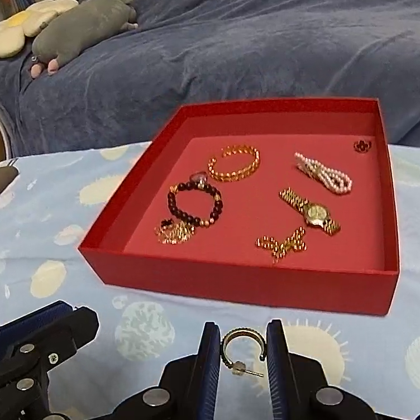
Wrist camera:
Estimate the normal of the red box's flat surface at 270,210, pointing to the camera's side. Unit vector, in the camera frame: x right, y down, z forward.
[-0.25, -0.72, -0.65]

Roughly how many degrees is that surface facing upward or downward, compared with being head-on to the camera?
Upward by 47 degrees

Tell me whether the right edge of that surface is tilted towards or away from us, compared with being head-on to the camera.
Towards us

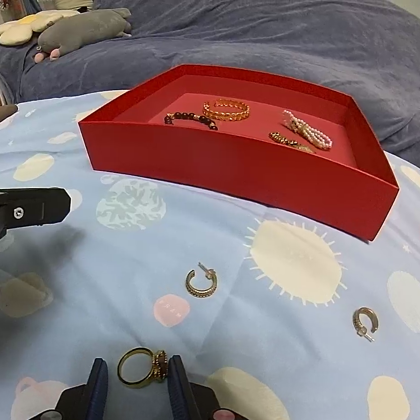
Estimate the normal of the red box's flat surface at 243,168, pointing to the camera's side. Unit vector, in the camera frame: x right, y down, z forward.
[-0.31, 0.61, -0.73]

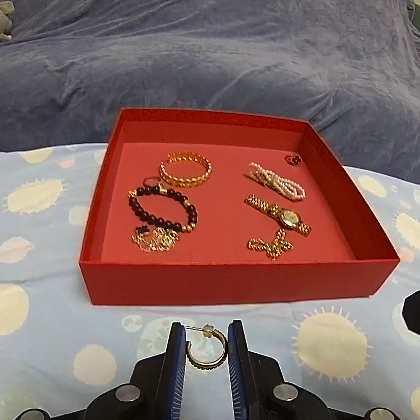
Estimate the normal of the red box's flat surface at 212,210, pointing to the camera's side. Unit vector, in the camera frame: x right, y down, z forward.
[0.12, -0.74, -0.66]

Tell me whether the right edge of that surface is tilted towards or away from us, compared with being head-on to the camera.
Away from us

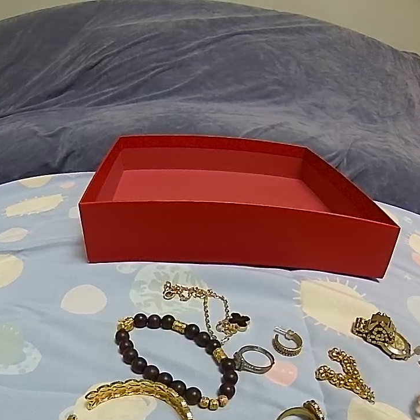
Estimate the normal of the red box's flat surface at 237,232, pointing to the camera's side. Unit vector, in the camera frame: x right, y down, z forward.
[0.09, 0.38, -0.92]

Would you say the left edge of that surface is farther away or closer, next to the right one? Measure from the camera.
Closer

